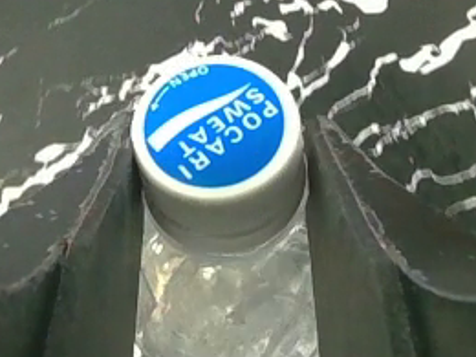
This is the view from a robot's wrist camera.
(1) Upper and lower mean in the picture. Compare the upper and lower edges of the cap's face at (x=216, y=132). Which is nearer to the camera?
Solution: Lower.
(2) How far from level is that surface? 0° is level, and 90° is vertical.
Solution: 6 degrees.
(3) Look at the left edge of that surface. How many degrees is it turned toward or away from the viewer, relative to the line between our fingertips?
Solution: 7 degrees away.
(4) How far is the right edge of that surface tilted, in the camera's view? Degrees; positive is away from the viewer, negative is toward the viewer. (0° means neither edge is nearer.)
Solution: -10
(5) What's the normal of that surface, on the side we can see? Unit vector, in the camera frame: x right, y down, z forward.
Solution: (-0.13, -0.37, -0.92)
